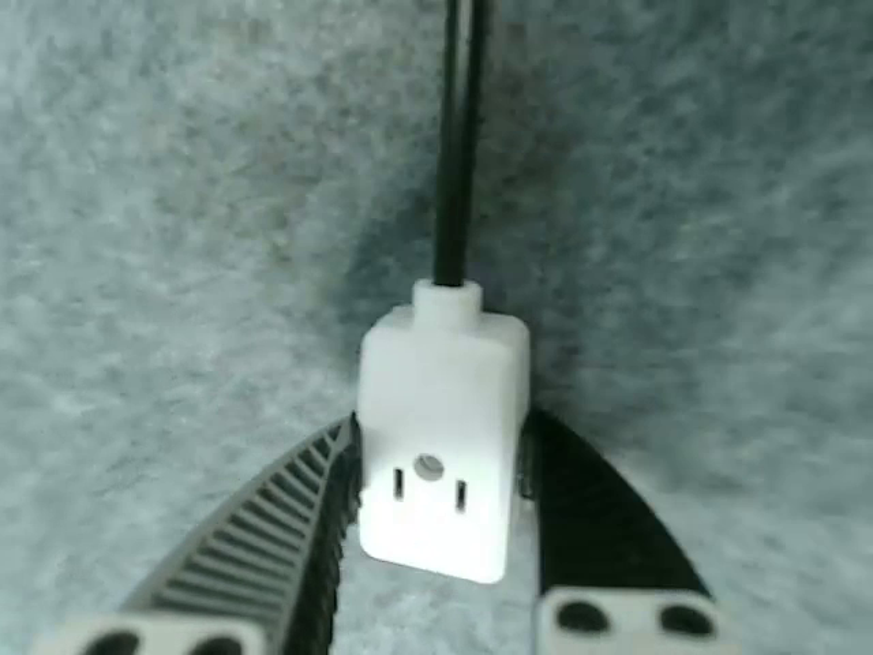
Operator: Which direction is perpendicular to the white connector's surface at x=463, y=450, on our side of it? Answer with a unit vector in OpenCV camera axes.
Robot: (-0.30, 0.23, -0.93)
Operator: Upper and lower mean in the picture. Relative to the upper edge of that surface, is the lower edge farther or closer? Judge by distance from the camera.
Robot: Farther
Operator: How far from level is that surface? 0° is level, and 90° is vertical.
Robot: 6 degrees
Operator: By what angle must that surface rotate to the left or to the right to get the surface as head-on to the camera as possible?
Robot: Turn it right by 17 degrees
